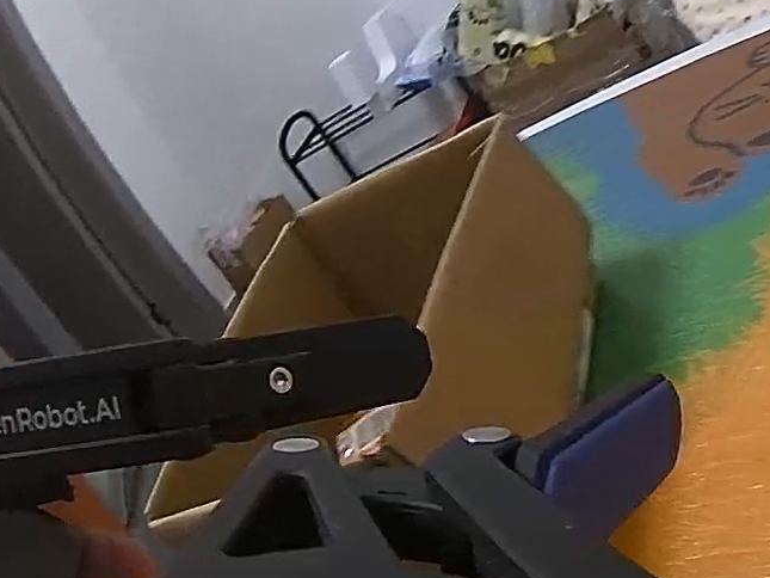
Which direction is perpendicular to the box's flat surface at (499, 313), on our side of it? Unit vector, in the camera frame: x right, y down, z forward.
x=0.65, y=-0.37, z=-0.66
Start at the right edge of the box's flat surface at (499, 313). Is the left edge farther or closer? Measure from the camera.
Closer.
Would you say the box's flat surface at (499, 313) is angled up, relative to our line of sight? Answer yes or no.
Yes.
